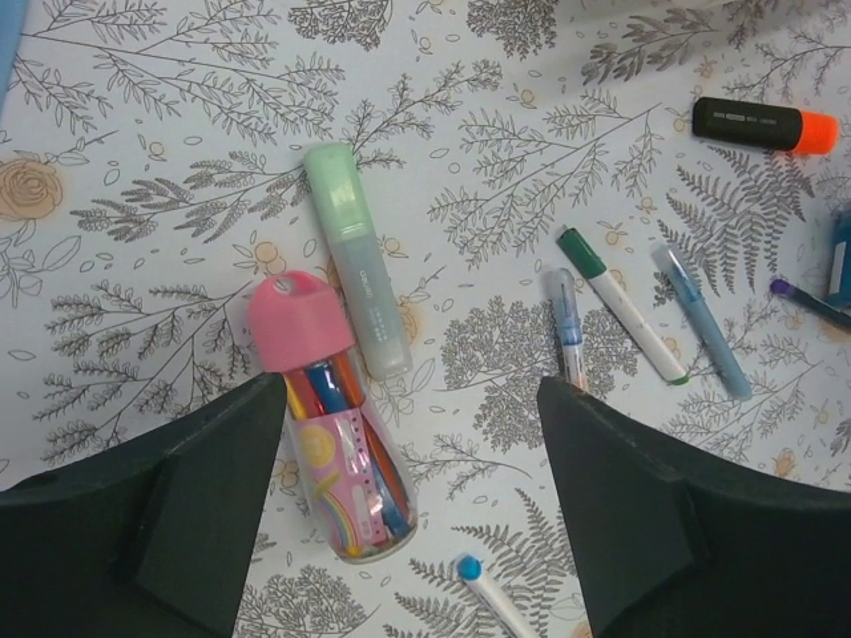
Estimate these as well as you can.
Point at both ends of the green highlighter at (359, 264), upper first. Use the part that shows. (324, 145) and (393, 376)
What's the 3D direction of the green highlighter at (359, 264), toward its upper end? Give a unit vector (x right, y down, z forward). [-0.27, -0.95, -0.17]
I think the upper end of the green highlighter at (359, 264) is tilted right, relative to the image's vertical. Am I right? no
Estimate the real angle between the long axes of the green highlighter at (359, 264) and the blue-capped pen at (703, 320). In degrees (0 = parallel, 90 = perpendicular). 18°
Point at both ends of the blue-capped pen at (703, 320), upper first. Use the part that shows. (663, 246) and (745, 400)
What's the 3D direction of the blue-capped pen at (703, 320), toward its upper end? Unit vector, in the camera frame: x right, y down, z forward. [-0.55, -0.81, -0.21]
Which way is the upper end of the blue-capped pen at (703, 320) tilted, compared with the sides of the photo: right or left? left
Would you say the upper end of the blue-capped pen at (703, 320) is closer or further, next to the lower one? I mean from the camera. closer
